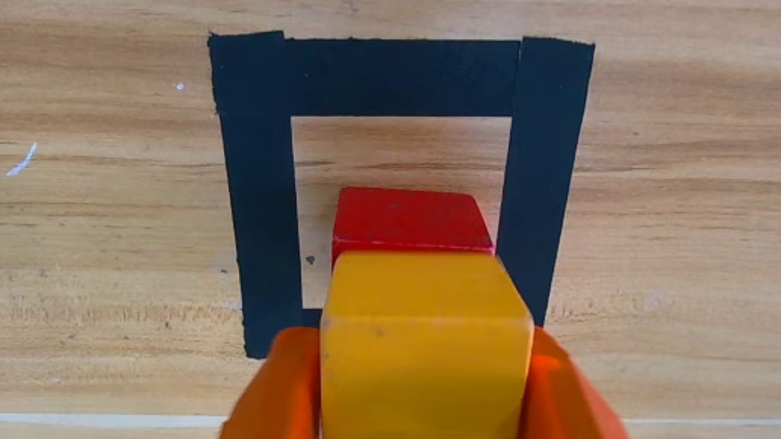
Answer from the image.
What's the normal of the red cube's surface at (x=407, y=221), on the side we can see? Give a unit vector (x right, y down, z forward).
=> (0.07, -0.94, -0.33)
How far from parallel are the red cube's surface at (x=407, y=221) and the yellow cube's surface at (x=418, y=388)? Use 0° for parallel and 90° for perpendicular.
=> 86°
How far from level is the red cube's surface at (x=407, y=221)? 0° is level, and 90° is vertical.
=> 87°
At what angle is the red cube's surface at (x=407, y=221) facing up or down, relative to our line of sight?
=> 71° up
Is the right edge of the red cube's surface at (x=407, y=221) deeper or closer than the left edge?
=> deeper
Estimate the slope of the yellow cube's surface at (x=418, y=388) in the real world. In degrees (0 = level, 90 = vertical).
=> 7°
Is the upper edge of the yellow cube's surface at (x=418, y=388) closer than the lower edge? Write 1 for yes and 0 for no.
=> 1
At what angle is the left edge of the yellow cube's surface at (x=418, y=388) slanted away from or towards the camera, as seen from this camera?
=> 6° towards the camera
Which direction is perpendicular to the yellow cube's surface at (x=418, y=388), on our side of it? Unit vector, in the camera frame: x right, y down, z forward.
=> (0.05, 0.27, -0.96)
